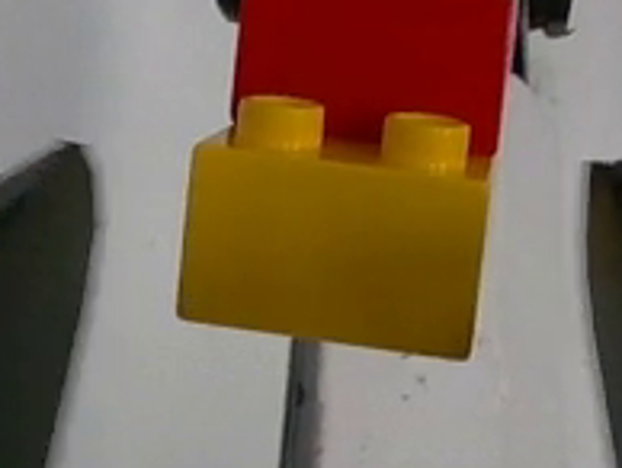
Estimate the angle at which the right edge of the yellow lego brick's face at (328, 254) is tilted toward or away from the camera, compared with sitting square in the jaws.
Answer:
7 degrees toward
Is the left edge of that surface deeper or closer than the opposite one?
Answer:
Deeper
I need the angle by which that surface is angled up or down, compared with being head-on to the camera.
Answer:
12 degrees down
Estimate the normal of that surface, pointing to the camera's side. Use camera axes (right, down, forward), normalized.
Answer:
(-0.19, 0.19, -0.96)
